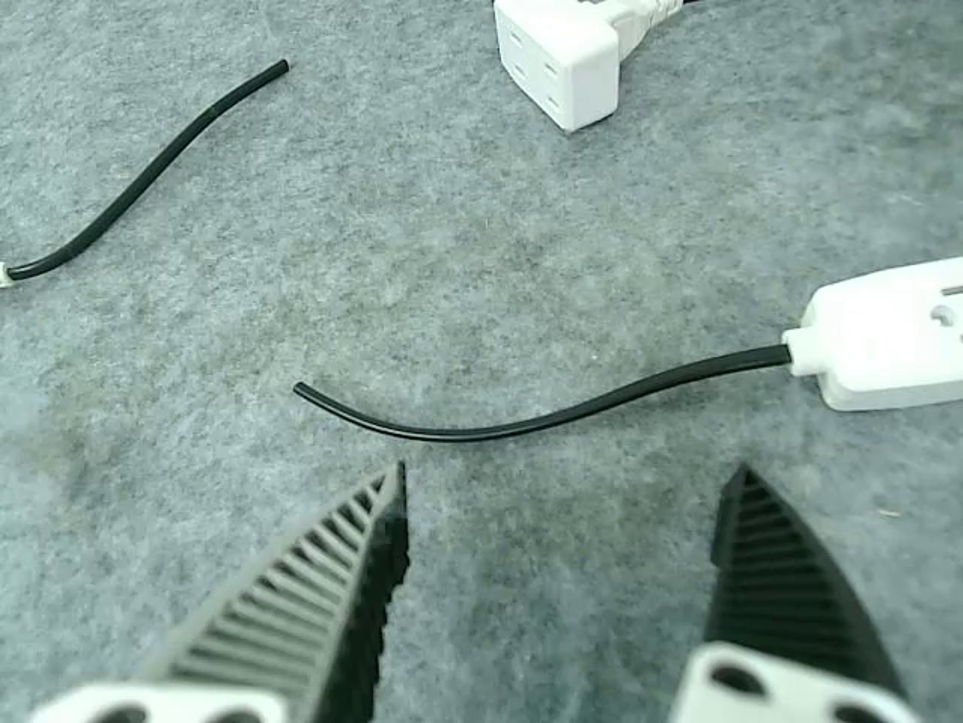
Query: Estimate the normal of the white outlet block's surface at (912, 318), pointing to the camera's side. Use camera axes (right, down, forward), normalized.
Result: (-0.17, -0.35, -0.92)
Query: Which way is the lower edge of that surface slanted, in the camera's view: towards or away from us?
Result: towards
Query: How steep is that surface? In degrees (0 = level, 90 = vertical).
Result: 7 degrees
